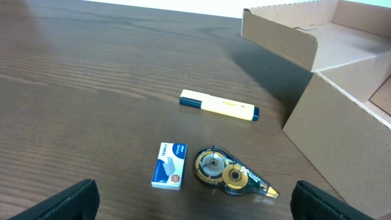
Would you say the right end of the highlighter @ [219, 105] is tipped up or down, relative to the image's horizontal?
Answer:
Down
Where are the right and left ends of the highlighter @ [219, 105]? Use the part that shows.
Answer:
[259, 115] and [180, 96]
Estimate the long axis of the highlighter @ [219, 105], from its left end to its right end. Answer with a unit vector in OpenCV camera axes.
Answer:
x=0.96, y=0.24, z=-0.13
